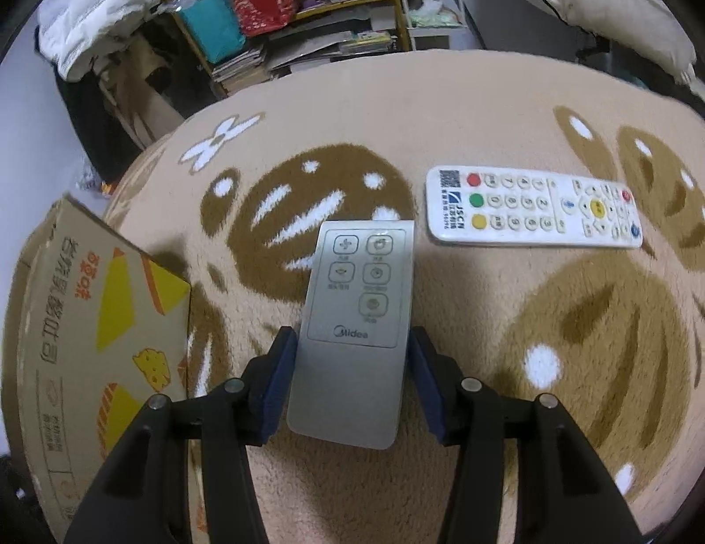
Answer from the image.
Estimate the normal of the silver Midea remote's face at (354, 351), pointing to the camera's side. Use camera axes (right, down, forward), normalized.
(-0.23, -0.38, -0.90)
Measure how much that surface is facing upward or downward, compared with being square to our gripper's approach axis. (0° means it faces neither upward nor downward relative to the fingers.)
up by 39 deg
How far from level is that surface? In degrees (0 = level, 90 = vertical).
1 deg
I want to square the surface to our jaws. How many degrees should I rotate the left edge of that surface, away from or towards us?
turn it towards us by 13 deg
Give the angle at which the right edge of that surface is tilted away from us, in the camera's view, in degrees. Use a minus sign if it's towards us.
-13
